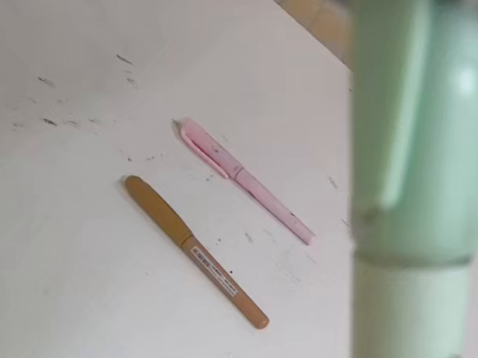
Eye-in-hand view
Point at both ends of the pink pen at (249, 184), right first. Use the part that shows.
(313, 239) and (179, 123)
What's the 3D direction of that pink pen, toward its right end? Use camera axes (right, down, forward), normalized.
(0.76, 0.60, -0.26)
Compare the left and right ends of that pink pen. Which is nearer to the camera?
right
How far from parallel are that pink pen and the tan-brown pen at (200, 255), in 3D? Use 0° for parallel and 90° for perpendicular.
8 degrees
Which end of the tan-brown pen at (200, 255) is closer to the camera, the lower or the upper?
lower
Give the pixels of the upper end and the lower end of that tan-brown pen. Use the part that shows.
(127, 176) and (265, 326)
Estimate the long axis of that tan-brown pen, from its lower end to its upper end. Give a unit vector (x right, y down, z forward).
(-0.66, -0.68, 0.33)
